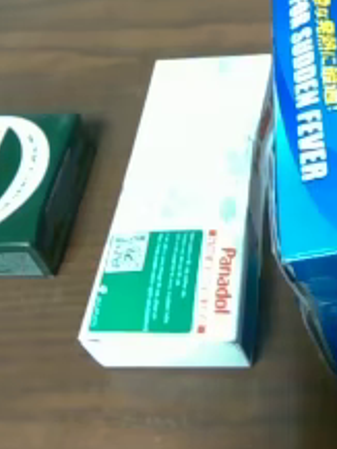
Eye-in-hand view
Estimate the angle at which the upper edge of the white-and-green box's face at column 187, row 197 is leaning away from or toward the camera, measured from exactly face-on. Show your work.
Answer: Normal (right, down, forward): (-0.31, -0.51, -0.80)
Result: 34° away
